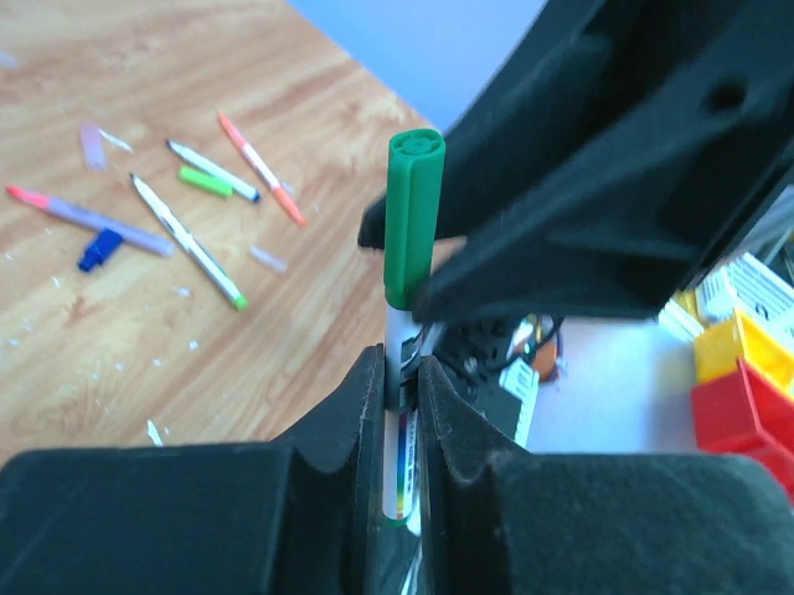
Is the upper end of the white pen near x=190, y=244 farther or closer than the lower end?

Farther.

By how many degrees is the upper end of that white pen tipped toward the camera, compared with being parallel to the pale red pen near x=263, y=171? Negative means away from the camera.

0

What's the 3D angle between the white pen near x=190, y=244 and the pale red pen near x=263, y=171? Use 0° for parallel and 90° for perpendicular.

5 degrees.

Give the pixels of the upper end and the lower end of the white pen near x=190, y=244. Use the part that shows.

x=129, y=174 and x=245, y=306

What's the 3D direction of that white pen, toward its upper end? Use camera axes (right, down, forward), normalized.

(-0.68, -0.73, 0.10)

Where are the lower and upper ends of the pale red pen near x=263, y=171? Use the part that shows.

x=304, y=224 and x=218, y=113

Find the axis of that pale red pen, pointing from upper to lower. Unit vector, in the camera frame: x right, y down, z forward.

(0.61, 0.78, -0.11)

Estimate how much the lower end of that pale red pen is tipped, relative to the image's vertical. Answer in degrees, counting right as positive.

38

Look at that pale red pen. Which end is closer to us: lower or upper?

Lower.

